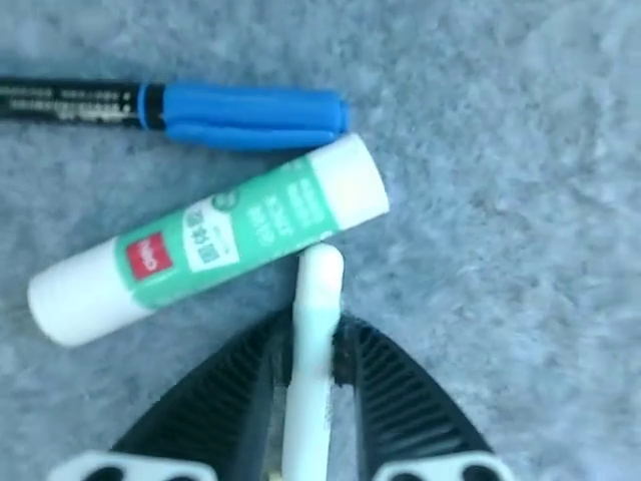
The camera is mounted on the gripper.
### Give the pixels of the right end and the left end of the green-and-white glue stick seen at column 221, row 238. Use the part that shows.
column 377, row 170 and column 35, row 320

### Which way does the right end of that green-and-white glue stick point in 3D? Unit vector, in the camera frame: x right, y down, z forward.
[0.91, -0.40, -0.06]

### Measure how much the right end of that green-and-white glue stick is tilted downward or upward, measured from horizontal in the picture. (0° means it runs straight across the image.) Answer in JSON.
{"direction": "up", "degrees": 24}

